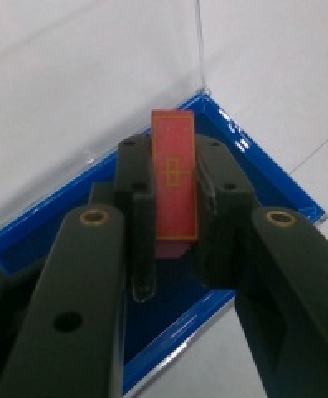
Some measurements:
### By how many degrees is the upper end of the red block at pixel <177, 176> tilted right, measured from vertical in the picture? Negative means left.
-3

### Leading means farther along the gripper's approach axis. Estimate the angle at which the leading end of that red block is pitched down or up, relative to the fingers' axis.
up by 64 degrees

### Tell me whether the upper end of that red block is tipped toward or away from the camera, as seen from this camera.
away

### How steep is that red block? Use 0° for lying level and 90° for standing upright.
12 degrees

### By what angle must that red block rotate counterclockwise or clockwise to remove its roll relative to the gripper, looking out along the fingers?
turn it clockwise by 2 degrees

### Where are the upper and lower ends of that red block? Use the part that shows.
<173, 110> and <180, 241>

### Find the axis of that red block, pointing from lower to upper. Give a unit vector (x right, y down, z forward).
x=-0.05, y=-0.99, z=0.15

